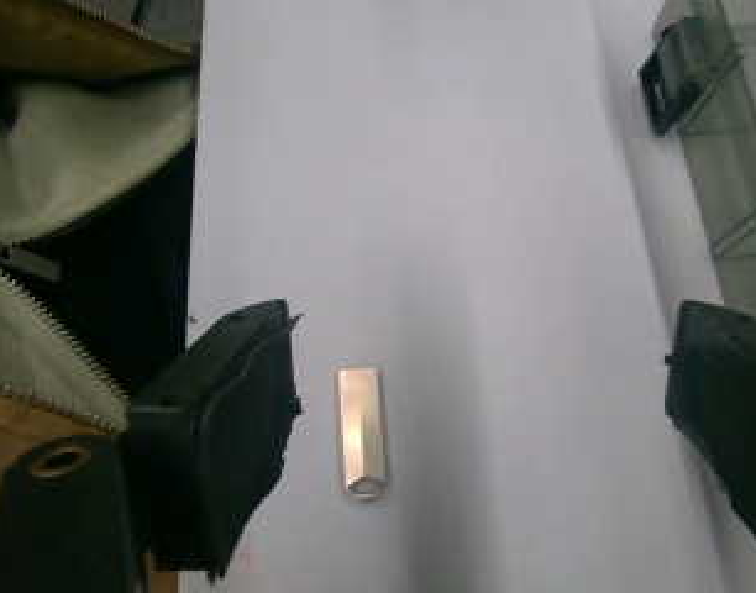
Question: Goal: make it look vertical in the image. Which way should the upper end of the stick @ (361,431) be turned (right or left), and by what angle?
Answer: turn it 4° right

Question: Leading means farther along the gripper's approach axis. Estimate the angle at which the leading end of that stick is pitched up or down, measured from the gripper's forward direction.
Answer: 53° up

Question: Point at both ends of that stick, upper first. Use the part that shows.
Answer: (357,368) and (365,498)

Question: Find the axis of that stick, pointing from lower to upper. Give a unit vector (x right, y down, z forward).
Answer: x=-0.07, y=-0.94, z=0.33

